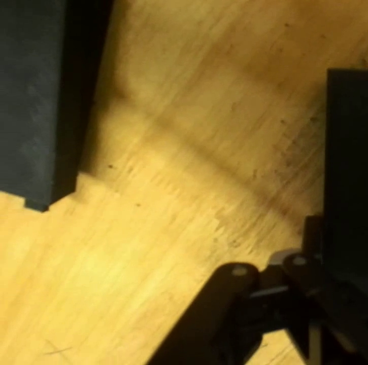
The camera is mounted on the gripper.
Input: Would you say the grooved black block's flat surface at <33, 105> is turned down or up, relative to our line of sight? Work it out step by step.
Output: Normal (right, down, forward): [-0.28, 0.39, -0.88]
Result: down
